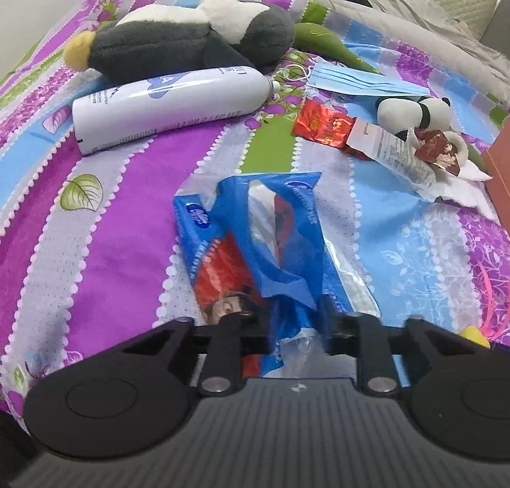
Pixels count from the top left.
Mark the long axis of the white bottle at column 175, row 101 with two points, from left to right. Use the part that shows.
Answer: column 75, row 132 and column 279, row 85
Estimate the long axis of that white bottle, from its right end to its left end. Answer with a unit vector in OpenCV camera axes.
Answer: [-0.86, 0.37, -0.36]
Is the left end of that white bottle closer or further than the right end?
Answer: Closer.
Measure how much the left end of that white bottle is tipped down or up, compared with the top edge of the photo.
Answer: Down by 13°.
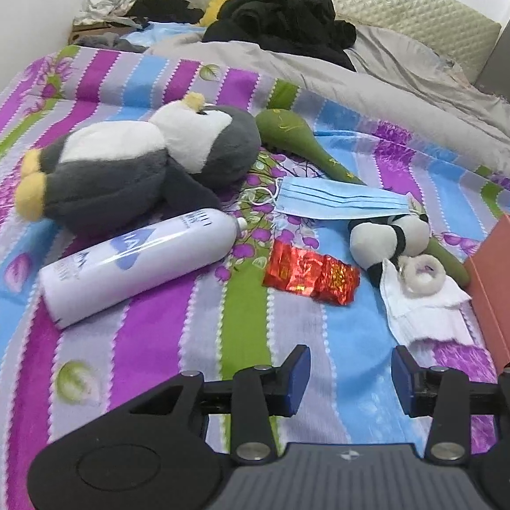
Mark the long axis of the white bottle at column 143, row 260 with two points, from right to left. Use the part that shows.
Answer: column 245, row 221 and column 46, row 306
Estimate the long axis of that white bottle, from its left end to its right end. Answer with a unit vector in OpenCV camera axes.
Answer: [0.80, -0.33, 0.50]
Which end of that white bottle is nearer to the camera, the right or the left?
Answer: Left.
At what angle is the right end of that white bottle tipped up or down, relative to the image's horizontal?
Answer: Up by 23°.
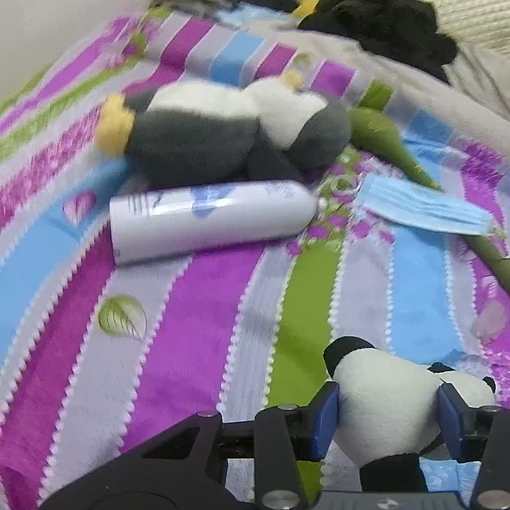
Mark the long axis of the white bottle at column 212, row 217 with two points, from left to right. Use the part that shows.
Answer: column 111, row 235 and column 317, row 206
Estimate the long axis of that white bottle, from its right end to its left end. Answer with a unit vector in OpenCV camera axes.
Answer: [-0.91, 0.15, -0.39]
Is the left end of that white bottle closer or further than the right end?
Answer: Closer.
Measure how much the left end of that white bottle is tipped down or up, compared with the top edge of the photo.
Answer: Down by 8°.
